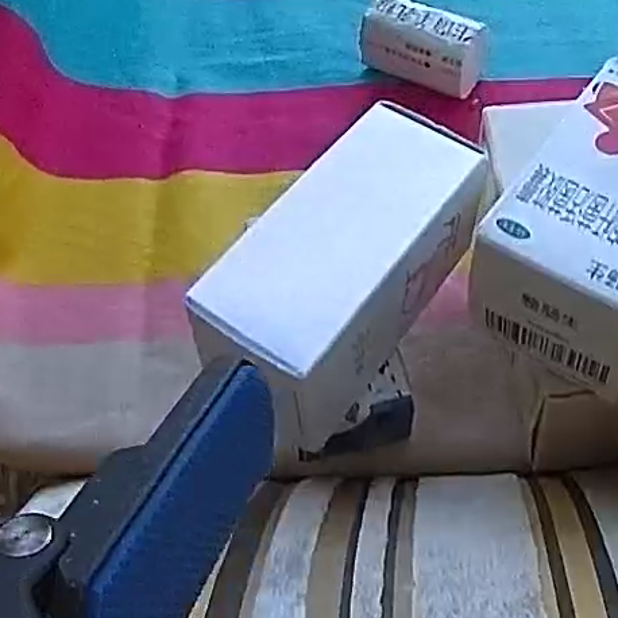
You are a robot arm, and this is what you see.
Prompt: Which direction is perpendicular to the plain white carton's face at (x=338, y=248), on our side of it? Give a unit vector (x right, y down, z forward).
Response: (-0.05, -0.56, -0.83)

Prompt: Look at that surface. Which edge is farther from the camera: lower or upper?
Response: Upper.

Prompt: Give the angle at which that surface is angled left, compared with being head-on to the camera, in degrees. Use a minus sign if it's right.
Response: 1

